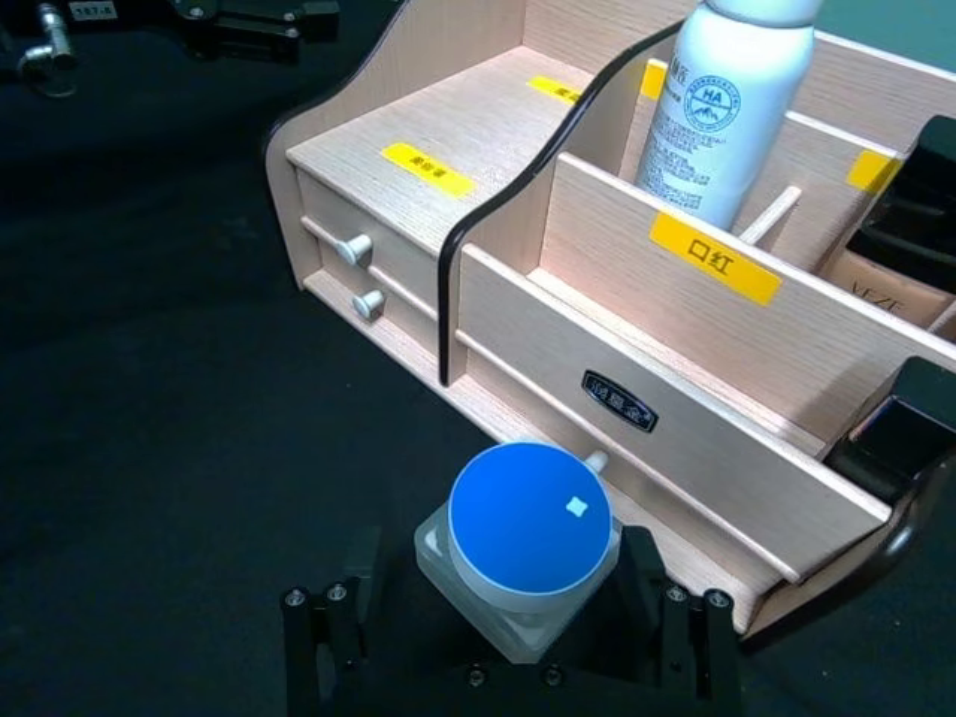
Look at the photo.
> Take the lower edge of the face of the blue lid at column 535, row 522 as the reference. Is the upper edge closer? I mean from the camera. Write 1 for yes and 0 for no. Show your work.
Normal (right, down, forward): x=0.02, y=-0.66, z=-0.75
Result: 0
